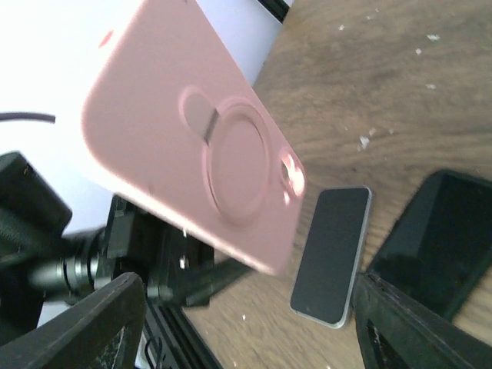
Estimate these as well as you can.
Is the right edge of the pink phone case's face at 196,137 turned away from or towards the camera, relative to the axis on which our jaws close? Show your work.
Normal (right, down, forward): (0.84, -0.04, -0.54)
Line between the fingertips: (1.00, 0.00, -0.01)
Result: Away.

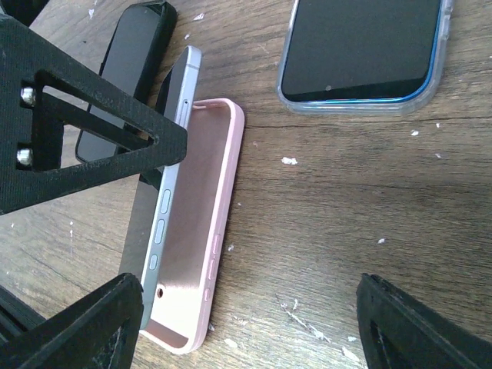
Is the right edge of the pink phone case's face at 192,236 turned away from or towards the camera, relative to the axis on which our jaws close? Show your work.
Normal (right, down, forward): (-0.58, -0.18, -0.79)
Line between the fingertips: (1.00, 0.00, -0.01)
Result: Towards.

